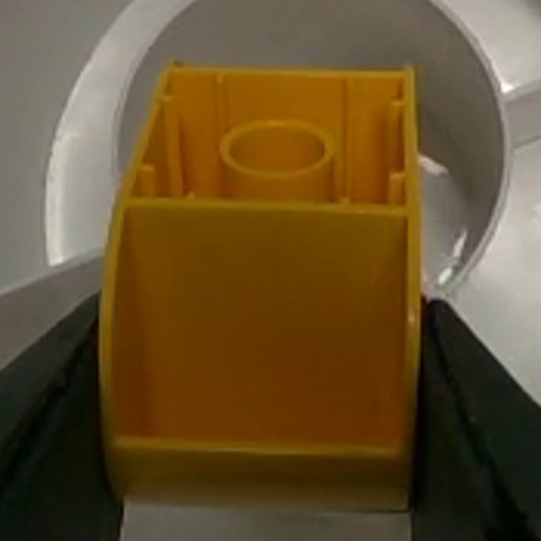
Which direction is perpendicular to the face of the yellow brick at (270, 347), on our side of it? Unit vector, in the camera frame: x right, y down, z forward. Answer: (-0.18, 0.17, -0.97)
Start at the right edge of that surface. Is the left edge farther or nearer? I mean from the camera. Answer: Farther
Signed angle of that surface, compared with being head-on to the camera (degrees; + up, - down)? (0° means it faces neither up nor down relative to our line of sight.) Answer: -13
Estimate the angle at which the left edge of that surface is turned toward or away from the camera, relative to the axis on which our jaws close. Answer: 8° away
